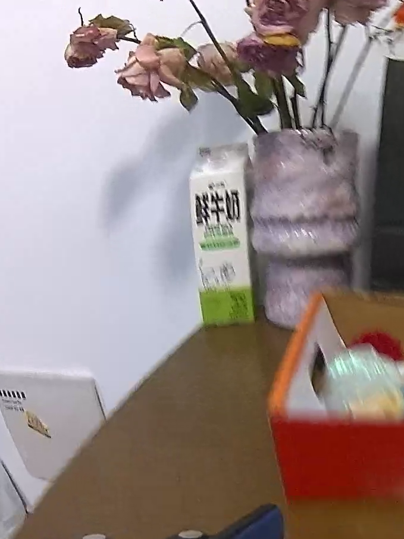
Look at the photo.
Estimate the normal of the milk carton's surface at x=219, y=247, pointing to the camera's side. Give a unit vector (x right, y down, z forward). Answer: x=-0.29, y=0.24, z=-0.93
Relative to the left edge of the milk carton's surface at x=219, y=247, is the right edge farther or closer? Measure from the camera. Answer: closer
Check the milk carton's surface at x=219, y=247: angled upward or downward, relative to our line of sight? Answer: downward
